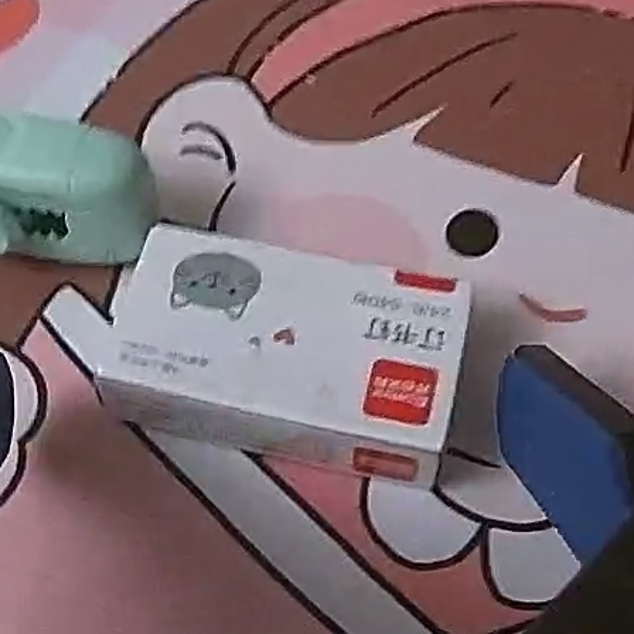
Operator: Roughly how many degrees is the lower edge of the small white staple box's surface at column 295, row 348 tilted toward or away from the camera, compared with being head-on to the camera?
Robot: Toward by 29°
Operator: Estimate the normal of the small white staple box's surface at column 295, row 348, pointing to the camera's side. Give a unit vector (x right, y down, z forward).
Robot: (-0.04, -0.52, -0.86)
